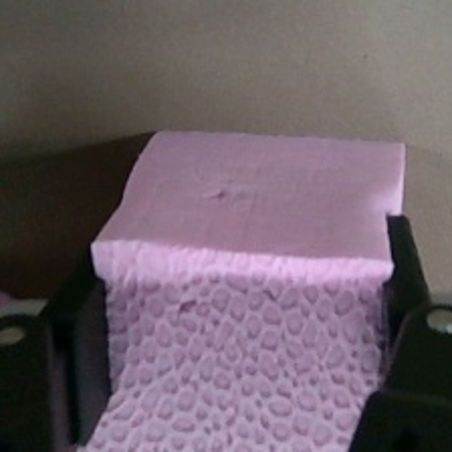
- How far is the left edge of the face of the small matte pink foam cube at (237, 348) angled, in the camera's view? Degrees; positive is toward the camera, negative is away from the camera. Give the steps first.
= Normal (right, down, forward): (-0.14, 0.29, -0.95)
Result: -8
